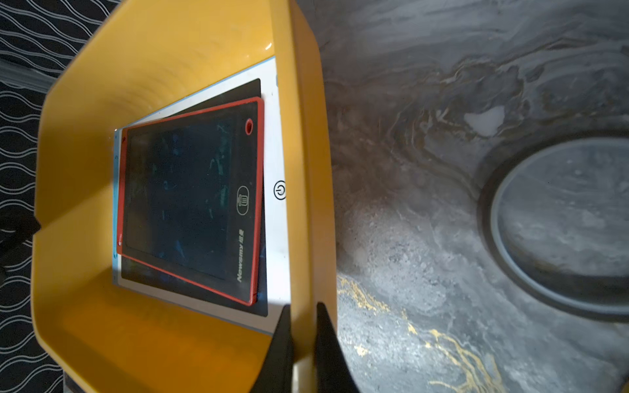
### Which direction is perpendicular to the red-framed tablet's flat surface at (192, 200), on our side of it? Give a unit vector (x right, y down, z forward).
[-0.43, 0.01, -0.90]

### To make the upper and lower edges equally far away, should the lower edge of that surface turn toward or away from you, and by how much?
Turn it 2 degrees toward me.

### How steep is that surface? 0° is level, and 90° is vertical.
1 degree.

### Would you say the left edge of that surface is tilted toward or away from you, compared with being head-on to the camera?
Away from me.

